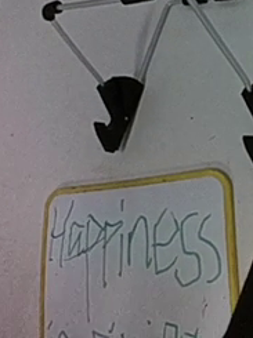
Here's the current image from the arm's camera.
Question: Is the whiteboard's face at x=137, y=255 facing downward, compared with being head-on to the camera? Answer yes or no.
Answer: No.

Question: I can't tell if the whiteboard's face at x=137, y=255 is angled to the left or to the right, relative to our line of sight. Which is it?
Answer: To the left.

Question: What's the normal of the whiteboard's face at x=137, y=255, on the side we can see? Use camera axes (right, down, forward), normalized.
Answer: x=-0.61, y=-0.28, z=-0.74

